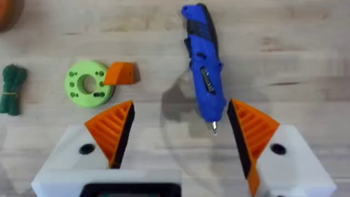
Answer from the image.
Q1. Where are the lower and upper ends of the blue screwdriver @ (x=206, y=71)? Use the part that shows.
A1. (x=214, y=135) and (x=197, y=2)

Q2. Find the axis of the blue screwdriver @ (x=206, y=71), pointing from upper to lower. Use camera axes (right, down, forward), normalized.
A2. x=0.13, y=0.99, z=0.01

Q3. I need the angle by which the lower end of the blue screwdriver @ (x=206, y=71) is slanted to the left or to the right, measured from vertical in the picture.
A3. right by 8 deg

